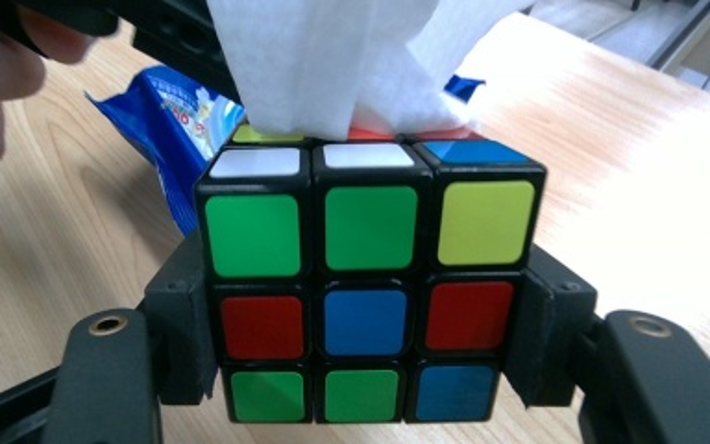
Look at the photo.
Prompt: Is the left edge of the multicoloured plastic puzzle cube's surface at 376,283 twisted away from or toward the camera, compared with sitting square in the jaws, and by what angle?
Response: 1° toward the camera

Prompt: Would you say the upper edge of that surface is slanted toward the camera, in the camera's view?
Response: yes

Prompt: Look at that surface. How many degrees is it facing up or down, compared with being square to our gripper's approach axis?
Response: 2° down

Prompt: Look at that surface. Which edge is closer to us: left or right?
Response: the left edge

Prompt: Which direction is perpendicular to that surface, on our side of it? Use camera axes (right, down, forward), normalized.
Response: x=0.11, y=0.34, z=-0.93

